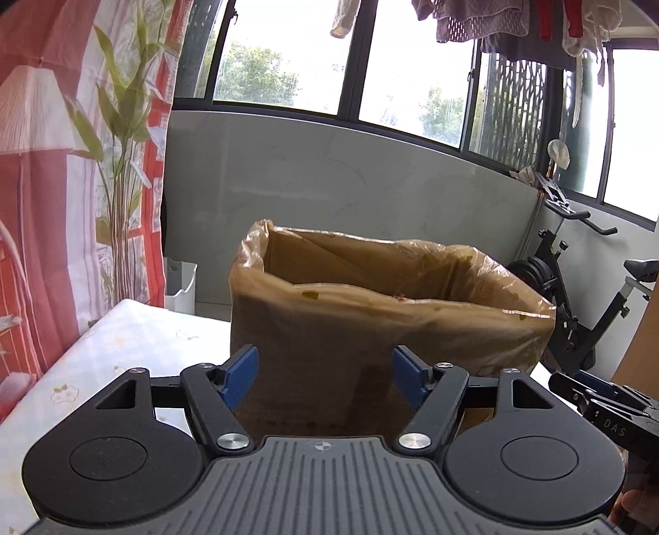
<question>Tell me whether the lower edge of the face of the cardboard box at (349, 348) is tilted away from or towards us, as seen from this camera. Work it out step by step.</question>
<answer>Normal (right, down, forward): [0.07, 0.36, -0.93]
Result: Away</answer>
